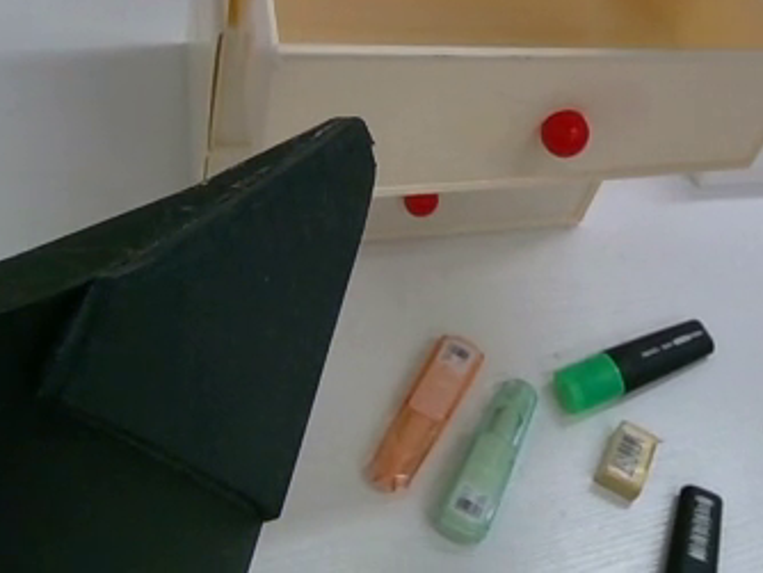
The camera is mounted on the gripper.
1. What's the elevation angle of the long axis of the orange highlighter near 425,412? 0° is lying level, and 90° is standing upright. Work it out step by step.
Ends: lower 380,490; upper 466,339
Axis, upper to lower (right, down, forward): (-0.48, 0.71, -0.51)
Up: (0.16, -0.56, -0.82)
Result: 3°
